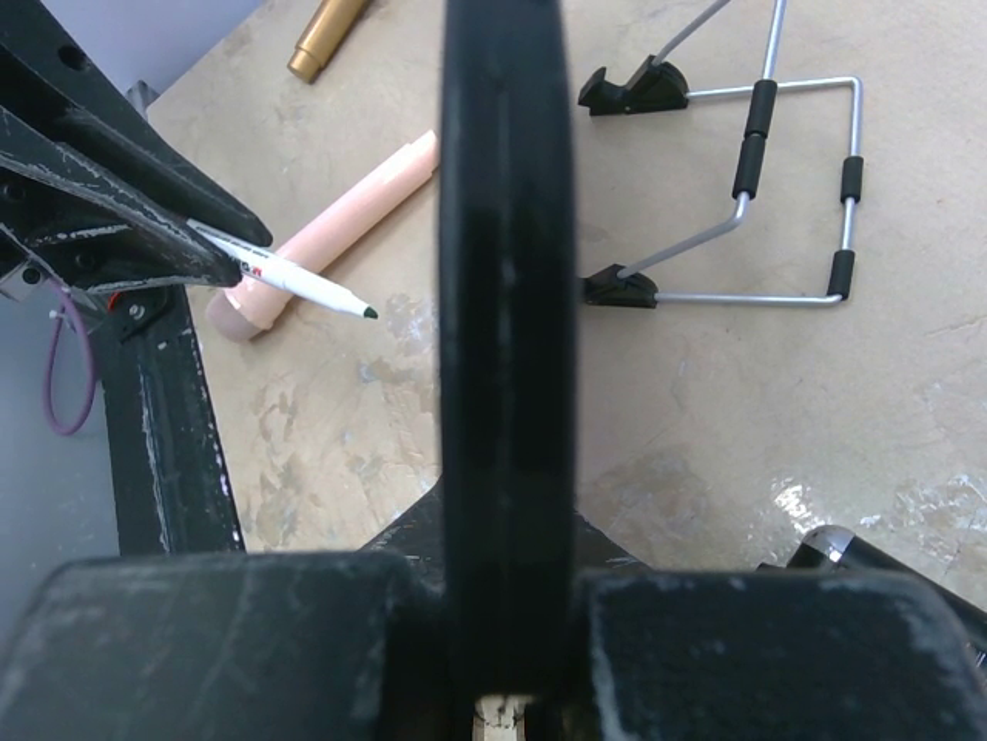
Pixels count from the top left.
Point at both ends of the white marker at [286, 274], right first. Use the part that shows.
[376, 318] and [186, 226]
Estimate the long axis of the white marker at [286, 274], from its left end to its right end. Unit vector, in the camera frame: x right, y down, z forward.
x=0.89, y=0.43, z=-0.14
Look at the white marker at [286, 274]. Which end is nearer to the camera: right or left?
The right end
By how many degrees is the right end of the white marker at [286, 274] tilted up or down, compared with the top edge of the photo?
Down by 26 deg
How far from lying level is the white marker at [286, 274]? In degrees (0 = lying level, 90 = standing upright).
25 deg
